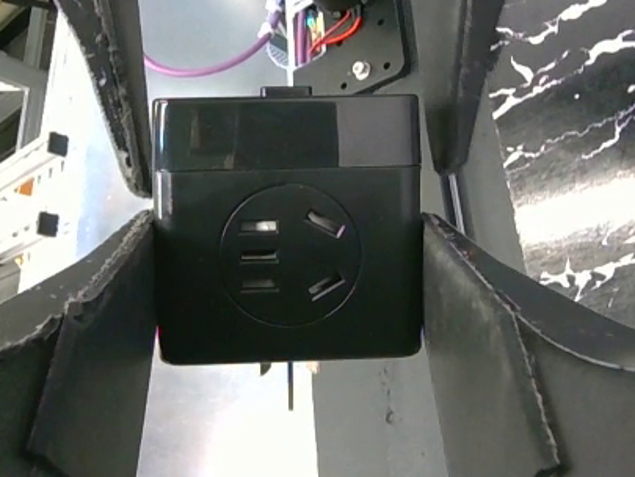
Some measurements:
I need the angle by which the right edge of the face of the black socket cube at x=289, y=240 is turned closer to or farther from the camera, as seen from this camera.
farther by 2 degrees
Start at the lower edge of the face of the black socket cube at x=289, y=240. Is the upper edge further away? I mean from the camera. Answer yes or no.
no
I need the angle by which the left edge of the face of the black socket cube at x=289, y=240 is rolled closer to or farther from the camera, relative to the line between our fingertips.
closer by 4 degrees
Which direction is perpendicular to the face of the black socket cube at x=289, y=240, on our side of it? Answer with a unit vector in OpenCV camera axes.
(0.09, 0.18, -0.98)
